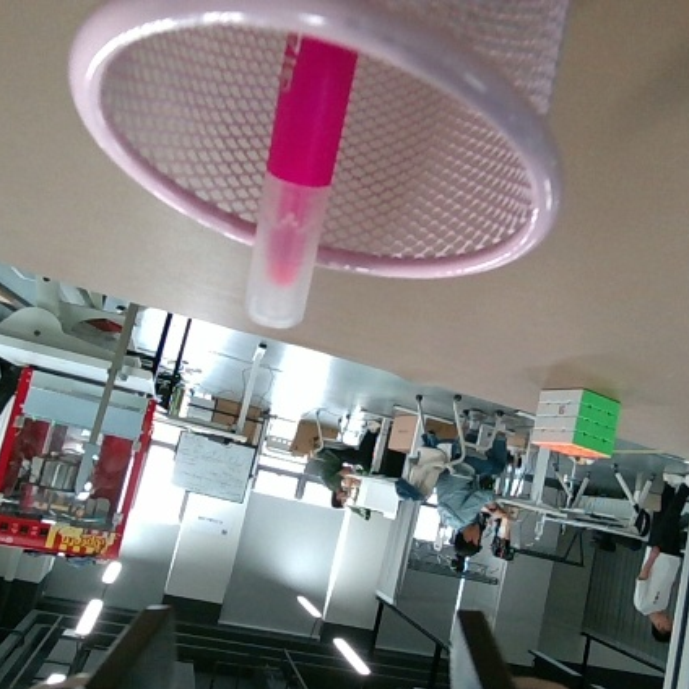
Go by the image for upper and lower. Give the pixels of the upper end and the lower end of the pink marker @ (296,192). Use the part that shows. (322,41) and (274,327)
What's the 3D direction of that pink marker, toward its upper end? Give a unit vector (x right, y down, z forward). (0.21, -0.84, -0.51)
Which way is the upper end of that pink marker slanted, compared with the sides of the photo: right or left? right
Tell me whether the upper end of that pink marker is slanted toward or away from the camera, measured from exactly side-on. toward the camera
